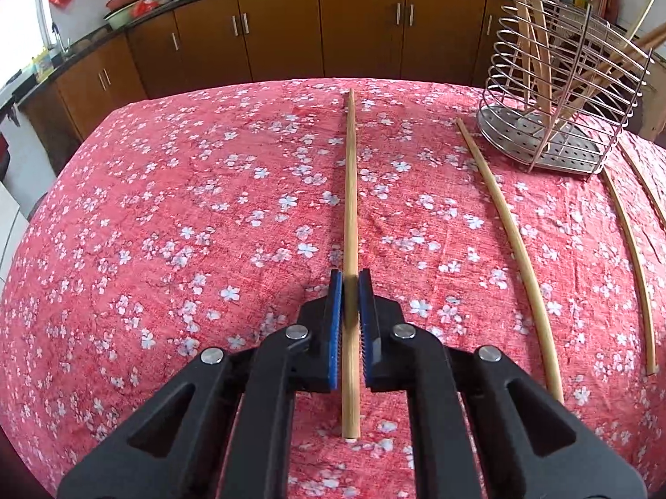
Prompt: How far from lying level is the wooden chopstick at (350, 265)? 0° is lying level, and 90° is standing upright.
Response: 0°

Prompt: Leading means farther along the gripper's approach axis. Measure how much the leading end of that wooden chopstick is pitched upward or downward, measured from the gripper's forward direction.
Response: 36° up

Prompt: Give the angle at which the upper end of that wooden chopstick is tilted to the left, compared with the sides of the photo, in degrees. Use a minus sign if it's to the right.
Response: 0

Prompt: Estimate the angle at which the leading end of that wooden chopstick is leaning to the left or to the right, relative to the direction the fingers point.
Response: 0°

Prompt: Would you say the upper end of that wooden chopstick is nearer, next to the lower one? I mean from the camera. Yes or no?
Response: No

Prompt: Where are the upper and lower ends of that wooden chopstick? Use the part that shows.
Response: (350, 88) and (351, 439)

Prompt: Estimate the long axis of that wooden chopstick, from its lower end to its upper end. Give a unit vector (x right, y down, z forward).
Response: (0.04, -0.86, 0.51)

